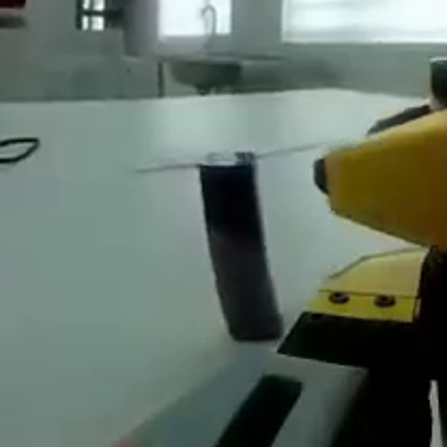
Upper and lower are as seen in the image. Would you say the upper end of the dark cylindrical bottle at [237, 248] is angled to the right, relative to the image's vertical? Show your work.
Ends: upper [227, 153]; lower [255, 342]
Result: no

